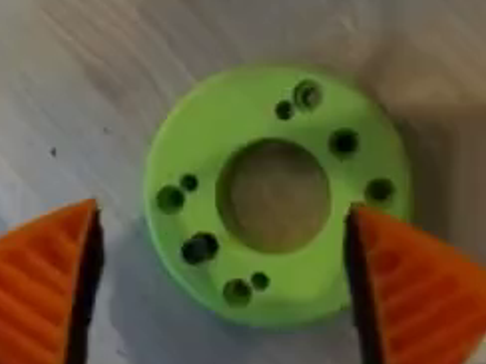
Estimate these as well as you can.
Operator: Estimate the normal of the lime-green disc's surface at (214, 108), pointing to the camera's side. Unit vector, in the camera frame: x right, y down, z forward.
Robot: [-0.17, 0.04, -0.98]
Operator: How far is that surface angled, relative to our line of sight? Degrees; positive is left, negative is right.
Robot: 12
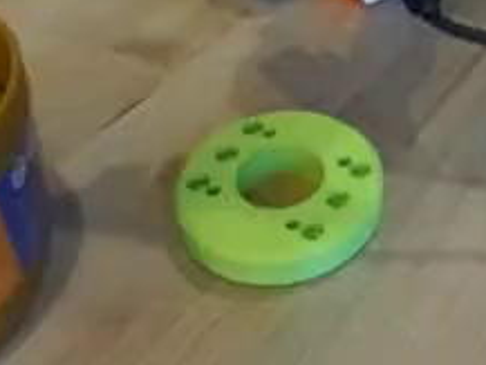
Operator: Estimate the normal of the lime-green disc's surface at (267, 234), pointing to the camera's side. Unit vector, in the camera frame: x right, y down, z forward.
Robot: [-0.11, -0.68, -0.73]
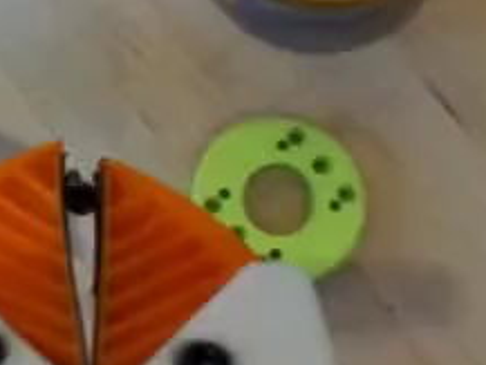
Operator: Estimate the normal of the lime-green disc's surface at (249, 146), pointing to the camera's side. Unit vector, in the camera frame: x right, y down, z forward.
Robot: [0.09, -0.07, -0.99]
